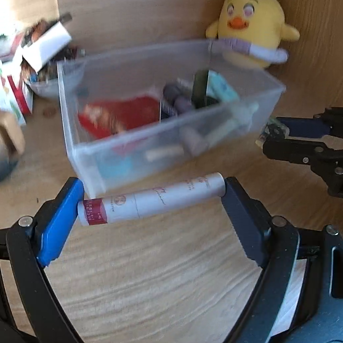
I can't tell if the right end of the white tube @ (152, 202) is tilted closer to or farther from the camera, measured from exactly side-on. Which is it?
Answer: Farther from the camera.
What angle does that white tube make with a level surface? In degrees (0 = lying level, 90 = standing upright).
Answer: 1 deg.
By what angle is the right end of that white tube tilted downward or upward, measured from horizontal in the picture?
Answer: 12 deg upward.
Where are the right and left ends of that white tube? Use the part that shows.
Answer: (224, 183) and (78, 215)
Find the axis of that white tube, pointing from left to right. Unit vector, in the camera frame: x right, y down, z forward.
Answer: x=0.94, y=-0.21, z=0.26
